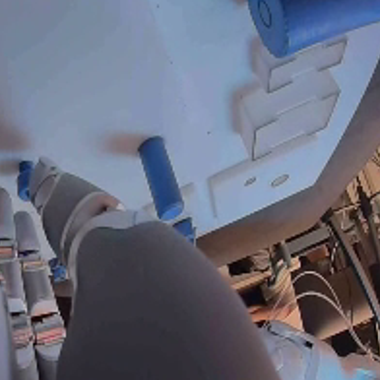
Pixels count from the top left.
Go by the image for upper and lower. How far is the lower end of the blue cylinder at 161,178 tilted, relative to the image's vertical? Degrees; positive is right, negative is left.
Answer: 18
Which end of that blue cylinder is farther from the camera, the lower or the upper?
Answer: The upper end.
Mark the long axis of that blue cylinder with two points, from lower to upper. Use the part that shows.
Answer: 173,219 and 147,138
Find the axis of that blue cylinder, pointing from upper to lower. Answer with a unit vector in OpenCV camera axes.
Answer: [0.35, 0.84, -0.41]
